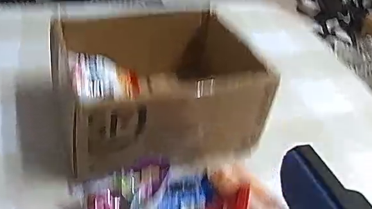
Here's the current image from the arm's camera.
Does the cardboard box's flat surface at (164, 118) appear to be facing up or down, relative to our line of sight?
down

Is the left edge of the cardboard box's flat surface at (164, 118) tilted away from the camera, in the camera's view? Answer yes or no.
no

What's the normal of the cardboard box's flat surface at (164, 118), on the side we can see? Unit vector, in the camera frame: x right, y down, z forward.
x=0.37, y=0.59, z=-0.71

